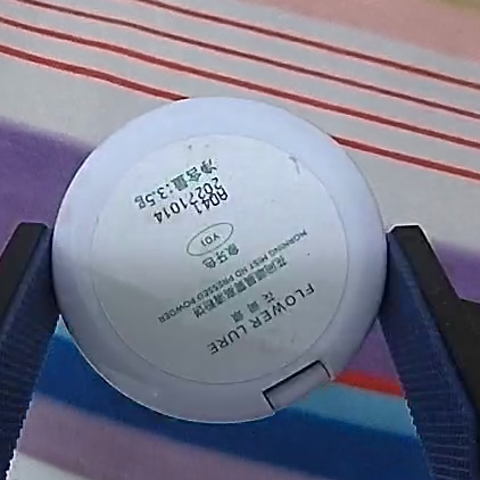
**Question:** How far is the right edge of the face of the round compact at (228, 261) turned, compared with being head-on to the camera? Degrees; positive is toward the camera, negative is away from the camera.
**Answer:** -4

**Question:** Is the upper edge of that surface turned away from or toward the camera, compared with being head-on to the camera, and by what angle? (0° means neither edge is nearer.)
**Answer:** away by 6 degrees

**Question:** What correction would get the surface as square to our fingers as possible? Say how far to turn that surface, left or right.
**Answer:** turn it left by 2 degrees

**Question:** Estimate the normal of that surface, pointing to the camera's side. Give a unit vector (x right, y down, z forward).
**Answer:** [0.08, -0.14, -0.99]

